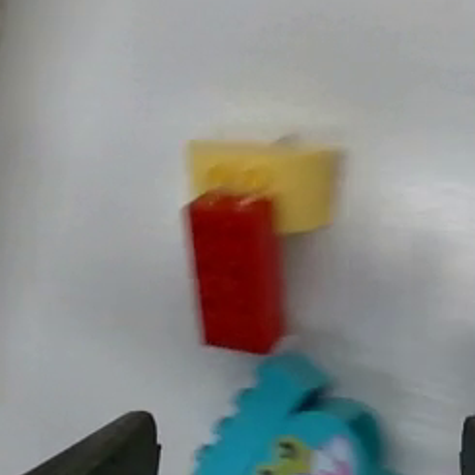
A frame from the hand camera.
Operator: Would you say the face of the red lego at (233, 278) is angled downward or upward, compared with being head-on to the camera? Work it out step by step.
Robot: Normal (right, down, forward): (-0.45, 0.29, -0.85)
Result: Downward
